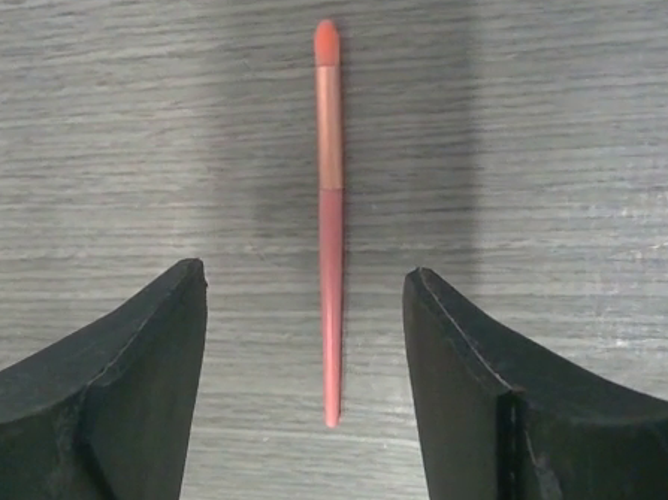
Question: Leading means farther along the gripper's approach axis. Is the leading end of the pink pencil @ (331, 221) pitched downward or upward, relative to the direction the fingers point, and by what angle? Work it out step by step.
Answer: Ends: upper (329, 21); lower (333, 426)
Axis, lower to upper (right, down, forward): [-0.01, -0.94, -0.35]
Fingers: [-0.02, -0.81, 0.58]
Result: Up by 56 degrees.

